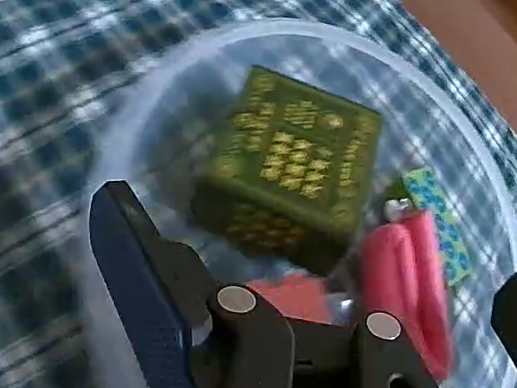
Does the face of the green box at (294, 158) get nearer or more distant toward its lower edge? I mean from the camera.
Nearer
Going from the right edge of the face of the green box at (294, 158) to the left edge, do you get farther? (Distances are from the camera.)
No
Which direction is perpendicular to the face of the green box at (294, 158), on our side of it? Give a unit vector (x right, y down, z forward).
(0.25, -0.54, -0.80)
